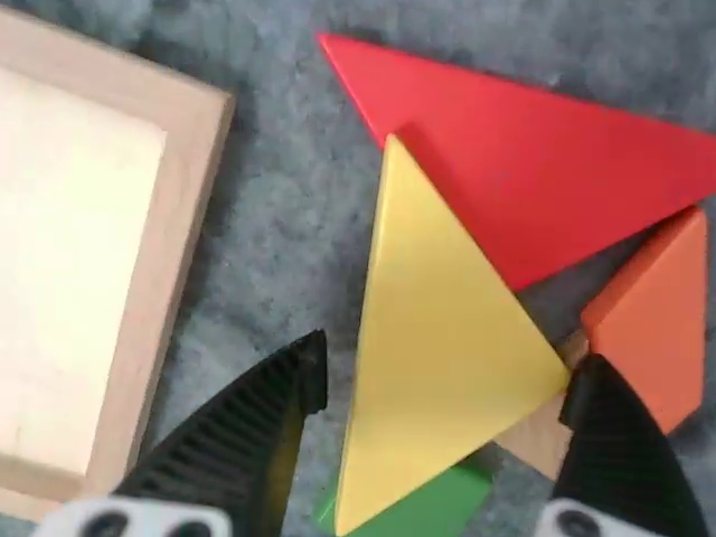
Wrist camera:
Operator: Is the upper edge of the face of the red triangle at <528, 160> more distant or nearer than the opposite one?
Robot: Nearer
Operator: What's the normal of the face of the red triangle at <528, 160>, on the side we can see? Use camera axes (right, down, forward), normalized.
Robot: (-0.01, 0.33, -0.94)
